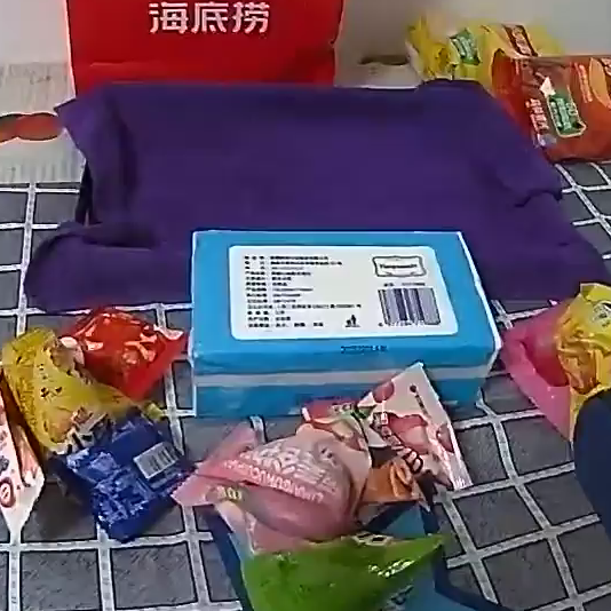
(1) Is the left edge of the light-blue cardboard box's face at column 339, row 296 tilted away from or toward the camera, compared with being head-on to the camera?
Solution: toward
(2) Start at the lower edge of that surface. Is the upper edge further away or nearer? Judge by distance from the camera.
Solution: further away
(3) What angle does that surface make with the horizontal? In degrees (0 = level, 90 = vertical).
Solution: 4 degrees
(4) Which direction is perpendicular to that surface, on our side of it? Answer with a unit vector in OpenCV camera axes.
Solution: [0.10, -0.65, -0.76]
